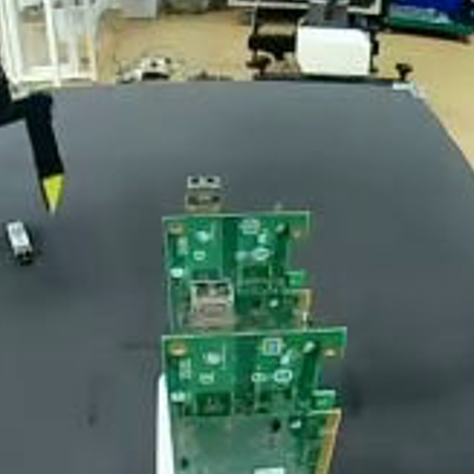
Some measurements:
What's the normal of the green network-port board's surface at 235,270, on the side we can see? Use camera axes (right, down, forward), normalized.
x=0.06, y=0.56, z=-0.83

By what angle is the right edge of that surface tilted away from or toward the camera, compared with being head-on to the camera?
4° away from the camera

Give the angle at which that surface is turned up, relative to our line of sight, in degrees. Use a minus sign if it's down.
-37

